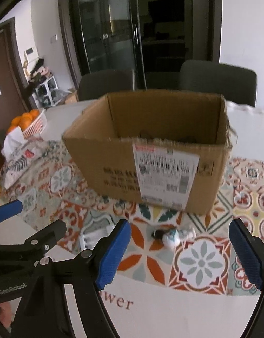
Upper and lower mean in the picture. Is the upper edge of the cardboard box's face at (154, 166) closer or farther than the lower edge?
Closer
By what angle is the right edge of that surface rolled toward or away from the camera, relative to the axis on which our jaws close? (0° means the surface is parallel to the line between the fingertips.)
Toward by 11°
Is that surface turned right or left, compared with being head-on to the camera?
Left
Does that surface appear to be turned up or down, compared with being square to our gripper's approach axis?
Down
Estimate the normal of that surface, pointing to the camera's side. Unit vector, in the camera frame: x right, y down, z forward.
(-0.36, 0.74, -0.57)
